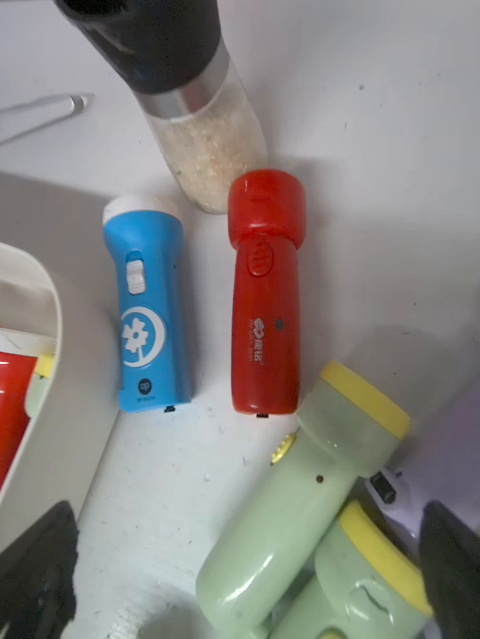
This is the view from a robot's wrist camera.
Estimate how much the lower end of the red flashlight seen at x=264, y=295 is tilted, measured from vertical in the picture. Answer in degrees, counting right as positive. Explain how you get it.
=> Ends: lower x=264, y=416; upper x=265, y=170
Result: 0
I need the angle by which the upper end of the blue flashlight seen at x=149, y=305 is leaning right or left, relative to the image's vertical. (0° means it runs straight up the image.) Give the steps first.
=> Ends: upper x=139, y=195; lower x=159, y=413
Result: left by 5 deg
